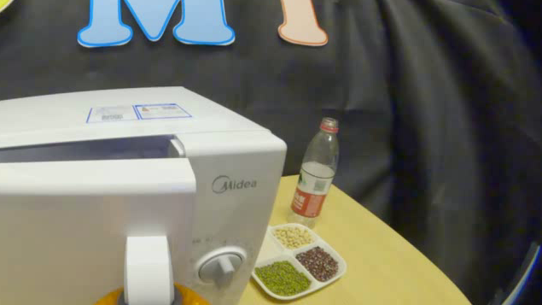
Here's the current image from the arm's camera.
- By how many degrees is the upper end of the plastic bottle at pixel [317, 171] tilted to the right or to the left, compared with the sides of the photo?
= 16° to the right
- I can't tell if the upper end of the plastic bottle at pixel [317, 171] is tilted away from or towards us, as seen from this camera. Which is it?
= Towards us
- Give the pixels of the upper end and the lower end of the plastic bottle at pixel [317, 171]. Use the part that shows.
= [330, 117] and [299, 224]
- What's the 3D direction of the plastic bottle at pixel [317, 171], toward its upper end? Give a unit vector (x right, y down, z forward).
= [0.21, -0.97, -0.16]
